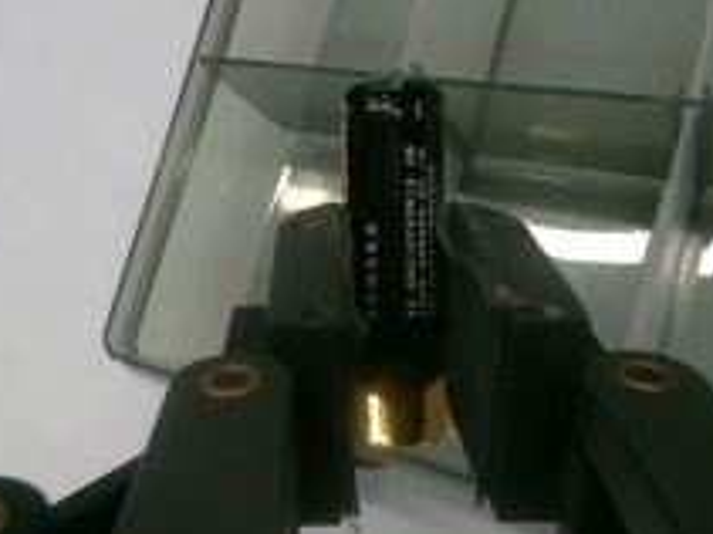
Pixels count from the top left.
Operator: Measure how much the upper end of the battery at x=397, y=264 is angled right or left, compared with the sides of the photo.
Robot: 3 degrees left
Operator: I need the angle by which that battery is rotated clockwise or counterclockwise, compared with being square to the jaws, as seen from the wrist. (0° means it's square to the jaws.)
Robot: 4 degrees counterclockwise
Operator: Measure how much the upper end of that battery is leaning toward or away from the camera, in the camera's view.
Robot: 2 degrees toward
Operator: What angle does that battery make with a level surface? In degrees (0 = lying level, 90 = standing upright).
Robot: 16 degrees
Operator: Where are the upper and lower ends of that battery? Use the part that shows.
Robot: x=386, y=81 and x=408, y=444
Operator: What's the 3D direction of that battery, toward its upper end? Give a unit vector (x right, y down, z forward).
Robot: [-0.06, -1.00, -0.04]
